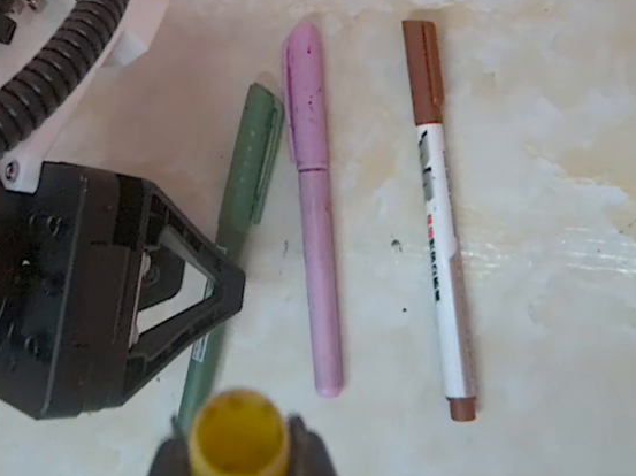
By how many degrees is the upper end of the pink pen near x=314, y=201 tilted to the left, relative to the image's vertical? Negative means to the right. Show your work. Ends: upper x=300, y=21; lower x=330, y=397
Result: 5
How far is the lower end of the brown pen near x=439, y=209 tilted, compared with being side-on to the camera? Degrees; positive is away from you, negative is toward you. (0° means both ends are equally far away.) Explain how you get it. Ends: lower x=463, y=421; upper x=418, y=19
Axis, upper to lower (right, down, forward): [0.07, 1.00, -0.03]
Result: -3
